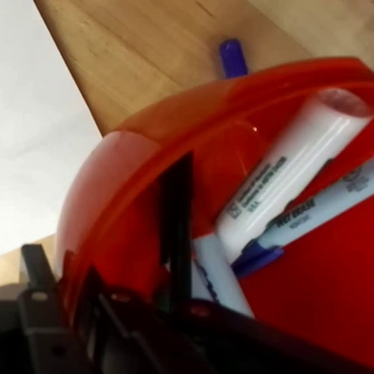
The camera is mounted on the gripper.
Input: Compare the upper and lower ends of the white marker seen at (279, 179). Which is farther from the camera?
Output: Lower.
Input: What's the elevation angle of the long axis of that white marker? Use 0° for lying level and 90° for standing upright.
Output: 17°.
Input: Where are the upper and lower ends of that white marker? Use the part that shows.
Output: (355, 95) and (214, 251)
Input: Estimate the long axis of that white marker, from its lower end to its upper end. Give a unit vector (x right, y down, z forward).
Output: x=0.46, y=-0.72, z=-0.52
